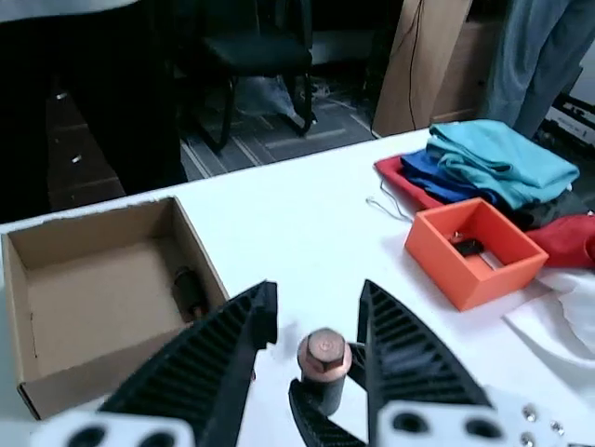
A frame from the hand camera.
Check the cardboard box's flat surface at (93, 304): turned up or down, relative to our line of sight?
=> Up.
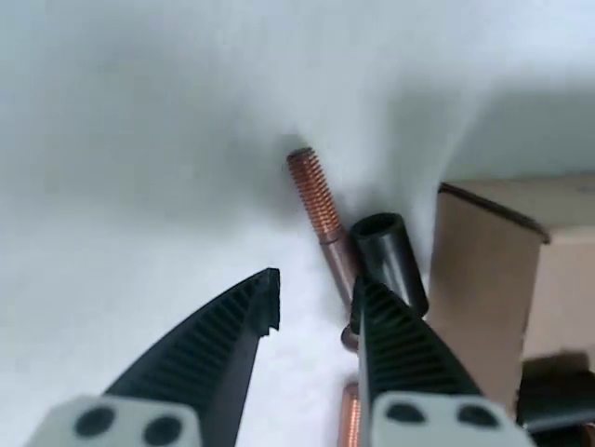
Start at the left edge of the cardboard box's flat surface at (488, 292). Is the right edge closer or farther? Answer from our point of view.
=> Closer.
